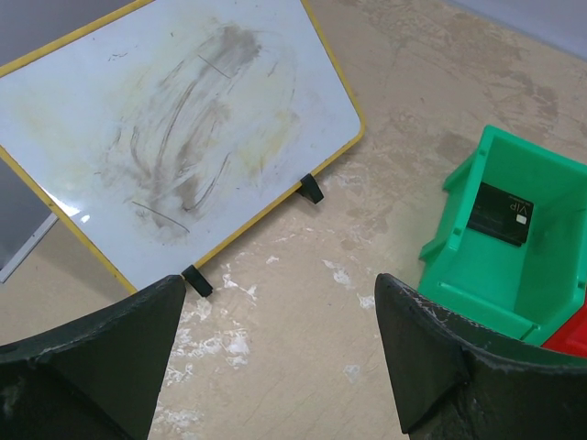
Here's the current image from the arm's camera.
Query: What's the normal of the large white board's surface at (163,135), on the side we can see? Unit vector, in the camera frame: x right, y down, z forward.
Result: x=0.45, y=0.12, z=-0.89
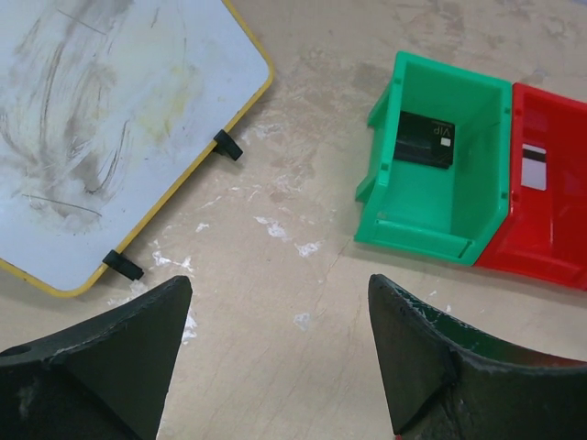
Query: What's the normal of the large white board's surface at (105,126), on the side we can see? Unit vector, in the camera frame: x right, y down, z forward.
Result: x=0.57, y=0.12, z=-0.81
